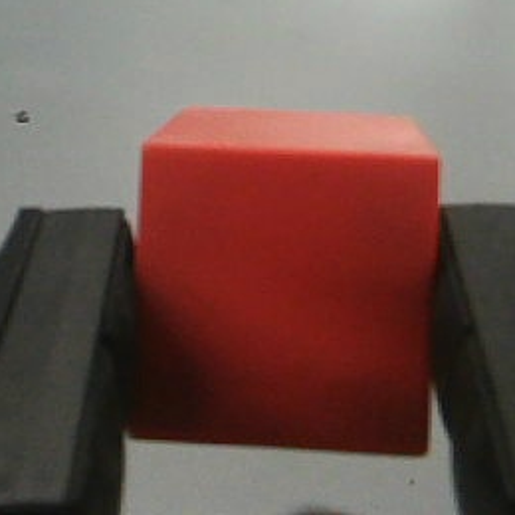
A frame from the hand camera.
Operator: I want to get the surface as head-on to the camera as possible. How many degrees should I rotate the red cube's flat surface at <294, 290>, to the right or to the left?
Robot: turn it 3° to the left
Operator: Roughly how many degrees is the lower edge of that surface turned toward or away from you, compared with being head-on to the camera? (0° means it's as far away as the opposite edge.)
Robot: 27° away from me
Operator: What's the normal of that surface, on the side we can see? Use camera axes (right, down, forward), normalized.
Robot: (0.01, 0.43, -0.90)
